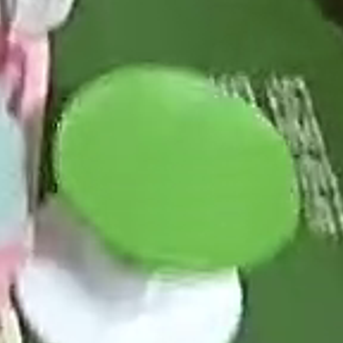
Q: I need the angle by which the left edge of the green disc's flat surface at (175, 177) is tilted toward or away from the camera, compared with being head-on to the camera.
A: 20 degrees toward the camera
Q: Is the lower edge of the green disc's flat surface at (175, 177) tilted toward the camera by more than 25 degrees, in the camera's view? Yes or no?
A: yes
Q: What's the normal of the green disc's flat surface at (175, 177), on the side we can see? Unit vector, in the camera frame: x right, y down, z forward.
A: (0.28, -0.55, -0.79)
